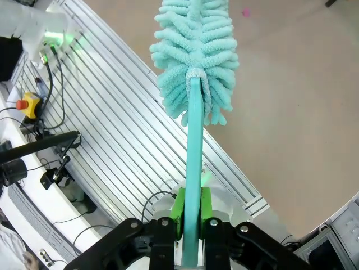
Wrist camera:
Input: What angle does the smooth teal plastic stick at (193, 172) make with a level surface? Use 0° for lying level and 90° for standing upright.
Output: 23°
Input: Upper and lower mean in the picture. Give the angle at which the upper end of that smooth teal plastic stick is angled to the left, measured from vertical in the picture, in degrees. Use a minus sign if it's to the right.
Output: -2
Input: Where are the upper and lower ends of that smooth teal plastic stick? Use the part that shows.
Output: (196, 77) and (188, 266)
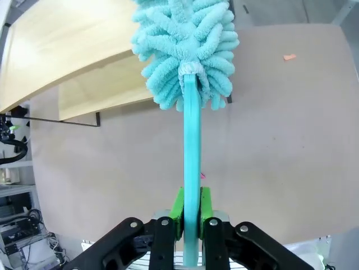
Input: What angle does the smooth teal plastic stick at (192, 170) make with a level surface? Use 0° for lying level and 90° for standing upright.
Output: 3°
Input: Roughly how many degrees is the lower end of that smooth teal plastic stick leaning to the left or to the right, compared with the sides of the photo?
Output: 0°
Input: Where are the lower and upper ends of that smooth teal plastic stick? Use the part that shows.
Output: (191, 266) and (191, 74)
